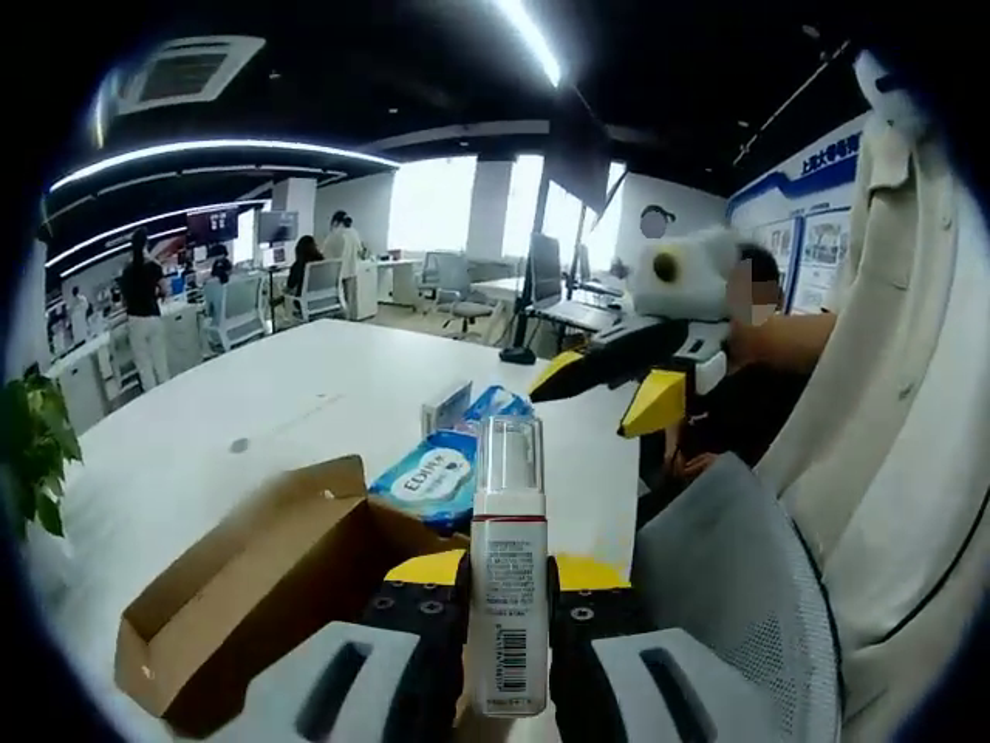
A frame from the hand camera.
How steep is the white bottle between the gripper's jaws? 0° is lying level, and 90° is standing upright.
33 degrees
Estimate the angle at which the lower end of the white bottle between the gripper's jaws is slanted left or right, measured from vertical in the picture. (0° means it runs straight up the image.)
1 degree left
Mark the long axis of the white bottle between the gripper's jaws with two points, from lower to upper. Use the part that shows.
(507,716) and (512,417)
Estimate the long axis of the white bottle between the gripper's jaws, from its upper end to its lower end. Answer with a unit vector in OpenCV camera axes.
[-0.04, 0.82, -0.57]
